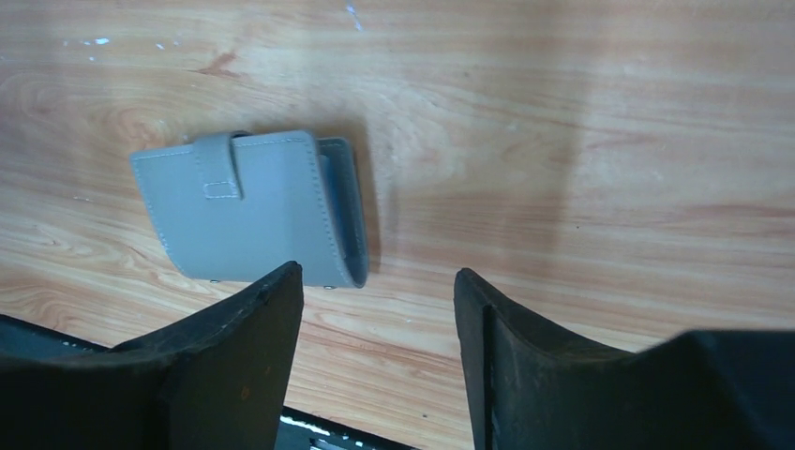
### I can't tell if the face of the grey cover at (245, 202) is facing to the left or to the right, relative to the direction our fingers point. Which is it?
left

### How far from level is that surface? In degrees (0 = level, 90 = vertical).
6°

